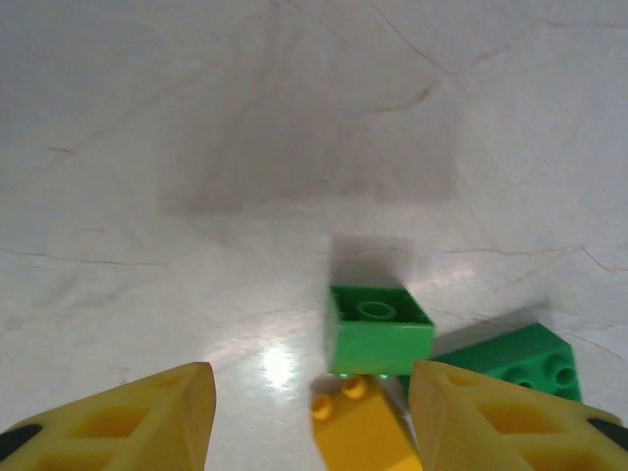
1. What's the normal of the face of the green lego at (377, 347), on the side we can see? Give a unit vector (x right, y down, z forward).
x=0.12, y=0.33, z=-0.94
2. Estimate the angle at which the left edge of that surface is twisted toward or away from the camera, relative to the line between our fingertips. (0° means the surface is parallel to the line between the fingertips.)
6 degrees toward
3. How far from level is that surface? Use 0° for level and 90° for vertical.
7 degrees
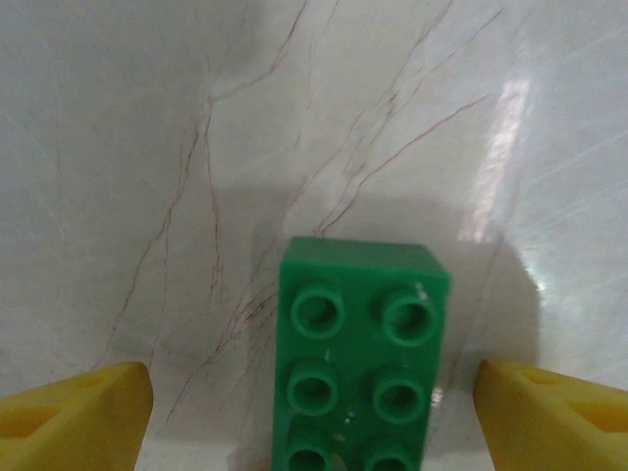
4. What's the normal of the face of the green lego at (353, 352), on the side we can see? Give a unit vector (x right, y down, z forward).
x=-0.05, y=0.20, z=-0.98
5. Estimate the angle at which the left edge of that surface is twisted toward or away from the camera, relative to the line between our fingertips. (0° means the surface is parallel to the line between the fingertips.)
3 degrees away
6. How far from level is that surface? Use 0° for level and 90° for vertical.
2 degrees
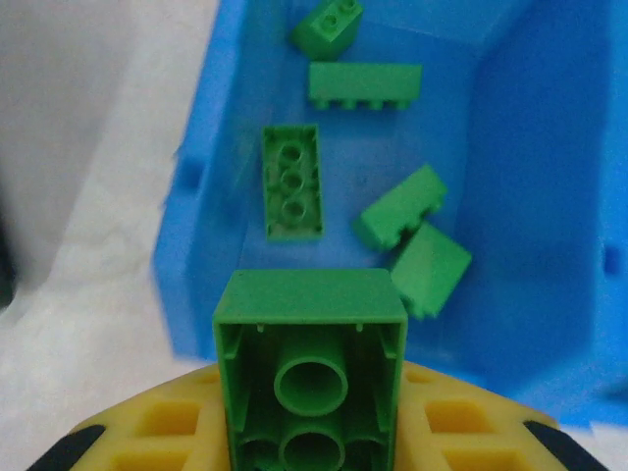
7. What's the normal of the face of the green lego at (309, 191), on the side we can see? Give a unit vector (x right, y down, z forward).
x=0.08, y=-0.11, z=-0.99
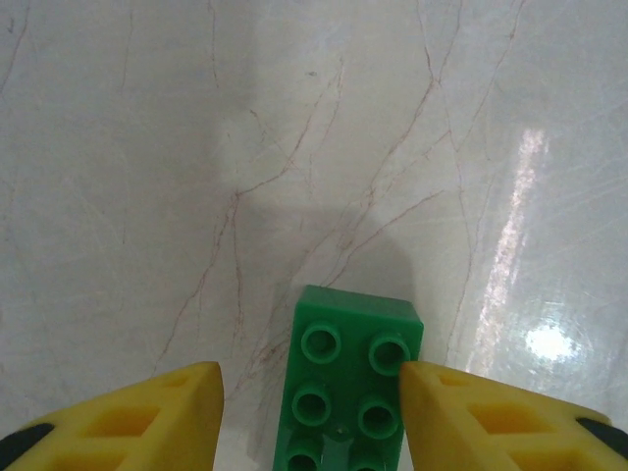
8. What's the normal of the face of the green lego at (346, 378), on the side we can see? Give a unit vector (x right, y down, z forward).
x=-0.07, y=0.10, z=-0.99
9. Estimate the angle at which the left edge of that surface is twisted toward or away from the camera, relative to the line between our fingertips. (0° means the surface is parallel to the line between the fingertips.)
5 degrees away
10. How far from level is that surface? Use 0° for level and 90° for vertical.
1 degree
